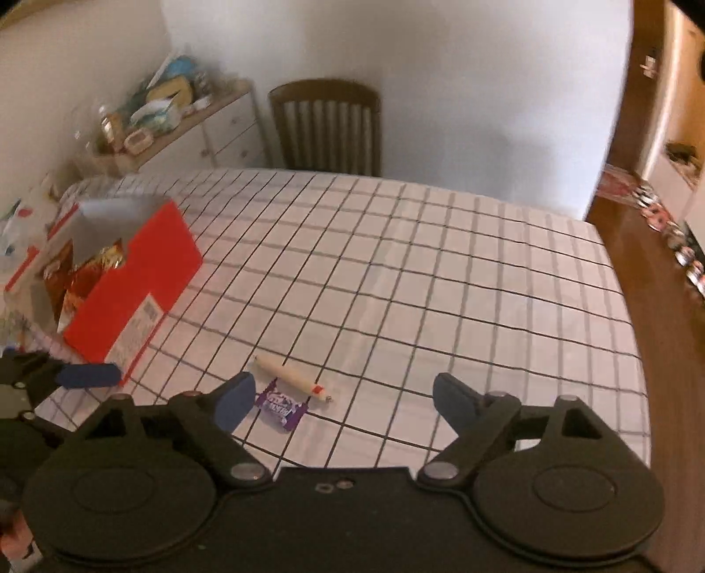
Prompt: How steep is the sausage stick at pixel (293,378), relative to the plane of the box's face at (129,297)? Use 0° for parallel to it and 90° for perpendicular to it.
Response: 76°

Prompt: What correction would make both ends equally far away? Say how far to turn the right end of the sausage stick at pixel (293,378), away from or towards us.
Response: Turn it 26° away from us

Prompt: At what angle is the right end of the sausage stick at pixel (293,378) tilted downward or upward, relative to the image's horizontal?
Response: 30° down

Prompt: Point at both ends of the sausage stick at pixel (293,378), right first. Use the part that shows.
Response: (332,399) and (255,356)

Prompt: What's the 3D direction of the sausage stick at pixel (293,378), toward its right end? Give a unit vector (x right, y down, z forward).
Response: [0.86, 0.33, -0.39]

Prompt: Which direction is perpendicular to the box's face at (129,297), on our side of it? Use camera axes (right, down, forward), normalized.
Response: [0.96, 0.15, -0.25]

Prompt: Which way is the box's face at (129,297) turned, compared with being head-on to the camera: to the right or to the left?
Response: Right

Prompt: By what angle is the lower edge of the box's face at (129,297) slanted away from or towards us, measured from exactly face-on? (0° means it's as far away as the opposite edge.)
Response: 11° away

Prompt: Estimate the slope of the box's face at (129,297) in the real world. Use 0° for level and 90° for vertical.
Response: 89°

